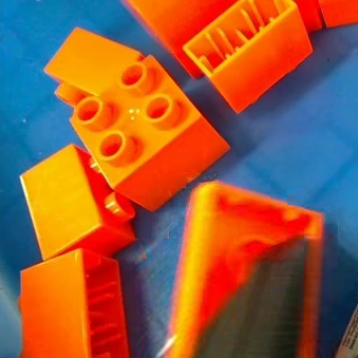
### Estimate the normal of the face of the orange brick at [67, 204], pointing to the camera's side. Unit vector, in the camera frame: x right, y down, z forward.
x=-0.49, y=-0.39, z=-0.78

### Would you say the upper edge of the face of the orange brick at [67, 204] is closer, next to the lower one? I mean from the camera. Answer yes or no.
No

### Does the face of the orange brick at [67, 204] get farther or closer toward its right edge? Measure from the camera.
Closer

